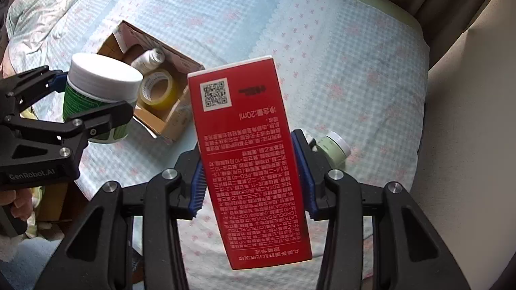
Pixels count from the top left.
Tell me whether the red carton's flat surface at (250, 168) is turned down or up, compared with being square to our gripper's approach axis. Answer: up
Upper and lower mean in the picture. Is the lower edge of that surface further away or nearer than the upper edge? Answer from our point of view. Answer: further away
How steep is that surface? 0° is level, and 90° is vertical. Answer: 10 deg
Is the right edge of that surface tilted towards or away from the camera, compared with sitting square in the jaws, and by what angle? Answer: 4 deg towards the camera
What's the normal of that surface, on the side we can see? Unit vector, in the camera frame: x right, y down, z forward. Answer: (-0.02, 0.08, -1.00)
